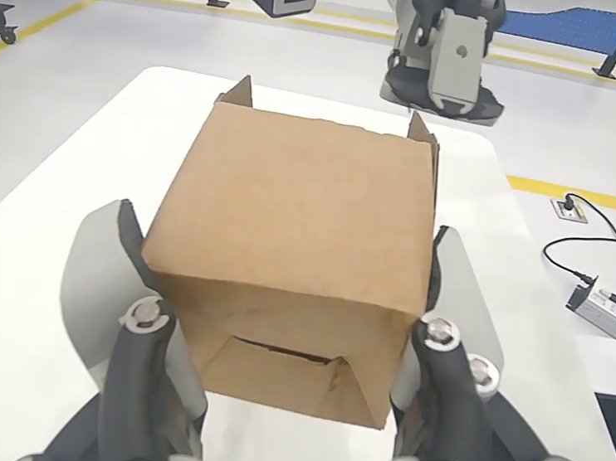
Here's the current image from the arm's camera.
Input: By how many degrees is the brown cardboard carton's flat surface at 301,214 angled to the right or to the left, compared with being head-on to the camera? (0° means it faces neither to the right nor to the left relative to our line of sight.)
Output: 7° right
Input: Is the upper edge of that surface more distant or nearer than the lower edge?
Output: more distant
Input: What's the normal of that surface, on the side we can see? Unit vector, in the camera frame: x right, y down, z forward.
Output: x=0.10, y=-0.59, z=-0.80
